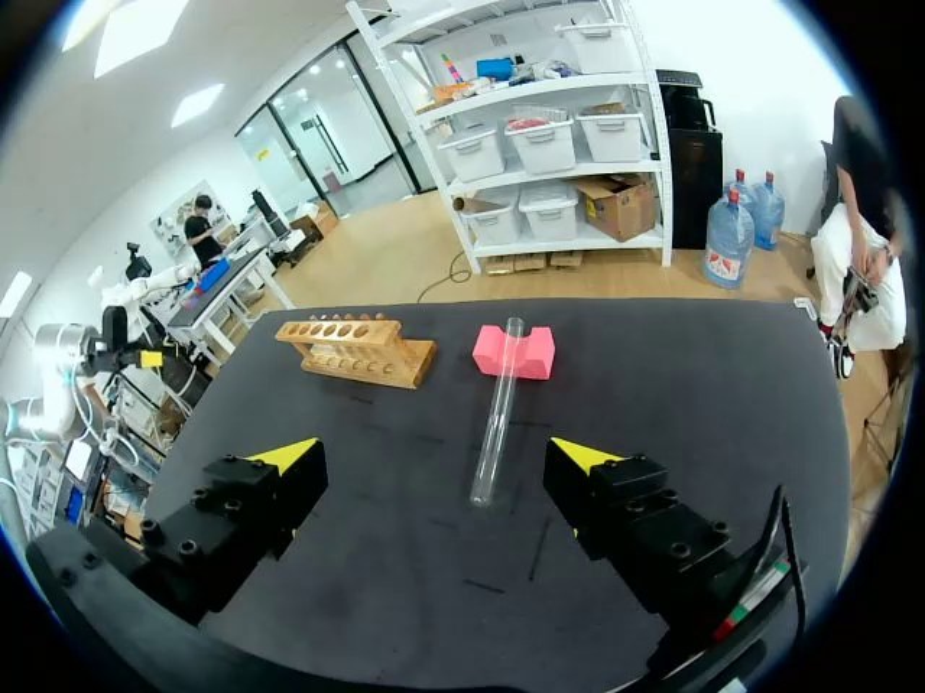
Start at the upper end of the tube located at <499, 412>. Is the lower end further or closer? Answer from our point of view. closer
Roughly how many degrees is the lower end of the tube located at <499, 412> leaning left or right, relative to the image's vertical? left by 11 degrees
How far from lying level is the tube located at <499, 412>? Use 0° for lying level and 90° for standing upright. 9 degrees
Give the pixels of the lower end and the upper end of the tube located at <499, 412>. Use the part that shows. <479, 506> and <515, 316>
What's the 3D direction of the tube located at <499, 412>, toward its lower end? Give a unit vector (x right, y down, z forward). x=-0.21, y=0.86, z=-0.47
